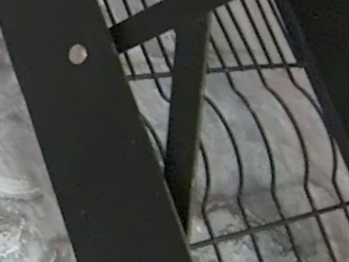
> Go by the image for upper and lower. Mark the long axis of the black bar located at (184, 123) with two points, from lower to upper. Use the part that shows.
(176, 227) and (192, 16)
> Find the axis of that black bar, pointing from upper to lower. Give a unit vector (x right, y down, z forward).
x=-0.06, y=1.00, z=0.06
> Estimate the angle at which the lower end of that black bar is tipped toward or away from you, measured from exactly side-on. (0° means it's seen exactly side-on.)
Away by 3°.
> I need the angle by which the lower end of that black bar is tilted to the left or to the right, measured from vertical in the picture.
Left by 4°.
